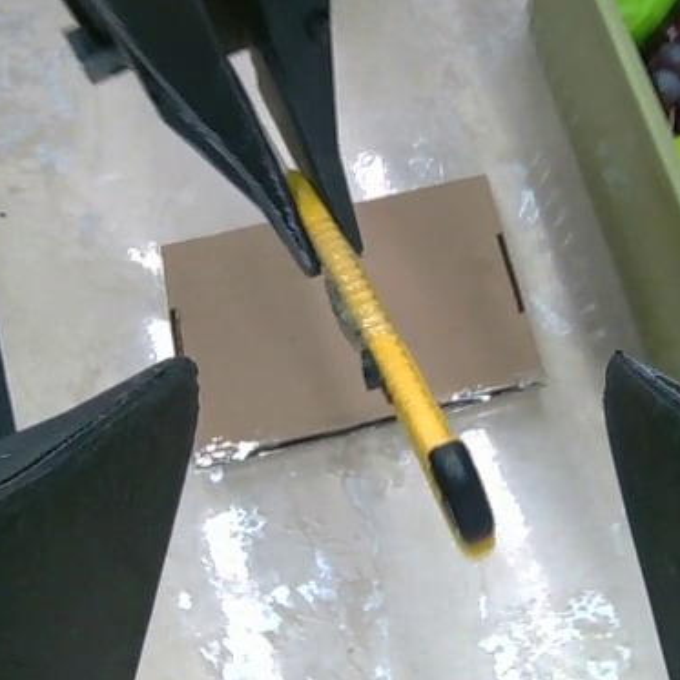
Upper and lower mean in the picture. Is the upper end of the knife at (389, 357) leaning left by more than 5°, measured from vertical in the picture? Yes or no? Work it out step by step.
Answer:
Ends: upper (290, 171); lower (492, 551)
Result: yes
